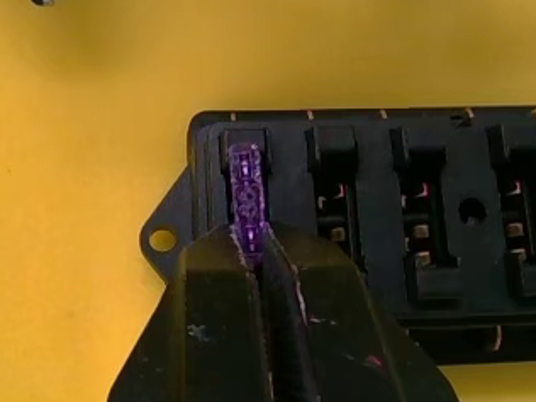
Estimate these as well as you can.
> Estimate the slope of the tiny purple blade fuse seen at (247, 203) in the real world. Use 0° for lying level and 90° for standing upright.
28 deg
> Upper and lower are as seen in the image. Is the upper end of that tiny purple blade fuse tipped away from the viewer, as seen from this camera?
yep
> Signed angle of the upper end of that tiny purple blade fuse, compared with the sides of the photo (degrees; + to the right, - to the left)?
-4
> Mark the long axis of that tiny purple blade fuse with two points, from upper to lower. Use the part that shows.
(243, 144) and (251, 263)
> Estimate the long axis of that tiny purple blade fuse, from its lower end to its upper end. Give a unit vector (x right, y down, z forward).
x=-0.07, y=-0.77, z=0.64
